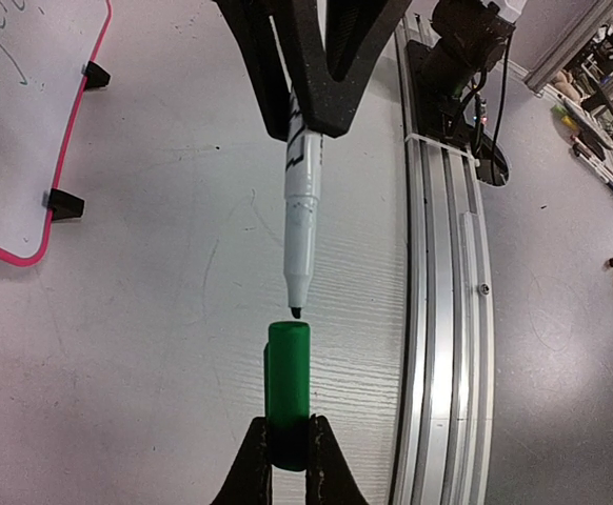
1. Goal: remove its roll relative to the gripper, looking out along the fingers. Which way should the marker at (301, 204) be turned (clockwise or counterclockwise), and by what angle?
Turn it CCW by 3°
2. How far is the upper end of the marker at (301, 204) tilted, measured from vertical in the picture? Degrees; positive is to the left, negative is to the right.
-3
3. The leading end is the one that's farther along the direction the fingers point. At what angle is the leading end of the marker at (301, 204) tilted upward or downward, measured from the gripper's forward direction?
Up by 62°
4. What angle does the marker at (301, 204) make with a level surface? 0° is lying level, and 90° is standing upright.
22°
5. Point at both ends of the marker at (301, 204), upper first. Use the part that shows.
(306, 91) and (295, 318)
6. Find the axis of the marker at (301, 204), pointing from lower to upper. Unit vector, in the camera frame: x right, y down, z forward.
(0.05, -1.00, 0.03)
